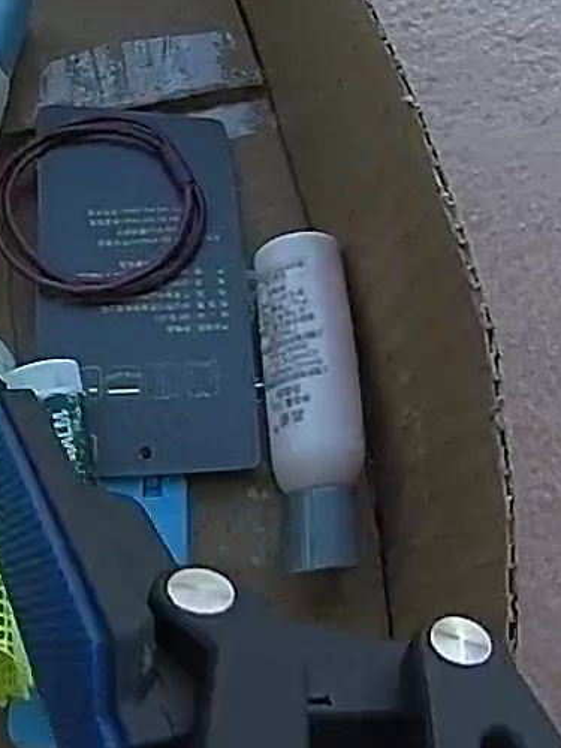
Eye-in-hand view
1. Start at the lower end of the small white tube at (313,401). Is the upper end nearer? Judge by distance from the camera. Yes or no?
No
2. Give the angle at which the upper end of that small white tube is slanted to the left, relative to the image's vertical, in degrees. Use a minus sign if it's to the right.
6
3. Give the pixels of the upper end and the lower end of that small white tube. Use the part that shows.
(289,233) and (325,570)
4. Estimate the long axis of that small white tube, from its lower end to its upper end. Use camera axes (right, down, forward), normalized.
x=-0.14, y=-0.96, z=0.24
